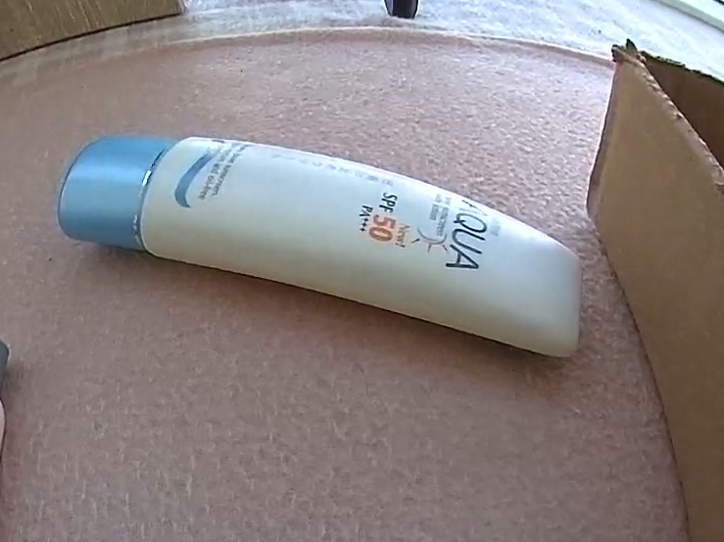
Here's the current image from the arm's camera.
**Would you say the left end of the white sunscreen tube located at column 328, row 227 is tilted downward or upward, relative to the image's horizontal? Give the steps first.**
Ends: left column 57, row 188; right column 584, row 319
Result: upward

